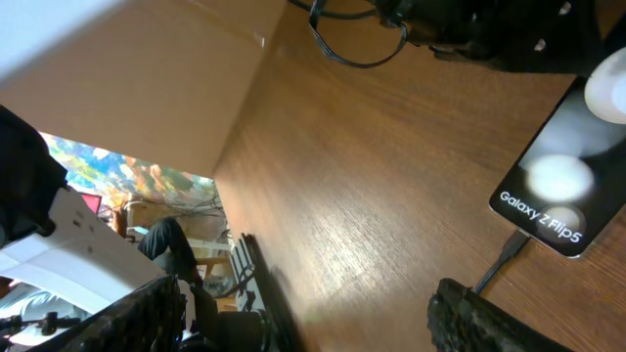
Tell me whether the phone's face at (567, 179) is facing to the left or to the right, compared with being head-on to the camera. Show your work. Normal (right, down, forward): (-0.79, -0.25, -0.56)
Result: left
